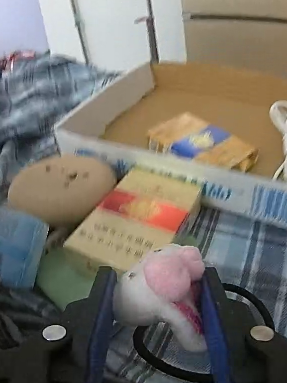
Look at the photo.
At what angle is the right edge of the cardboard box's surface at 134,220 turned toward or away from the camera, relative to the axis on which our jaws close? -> 0°
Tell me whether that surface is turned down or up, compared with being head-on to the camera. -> up
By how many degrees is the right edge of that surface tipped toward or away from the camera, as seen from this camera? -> toward the camera by 3°
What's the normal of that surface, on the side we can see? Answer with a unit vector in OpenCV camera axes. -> [-0.01, -0.80, -0.60]
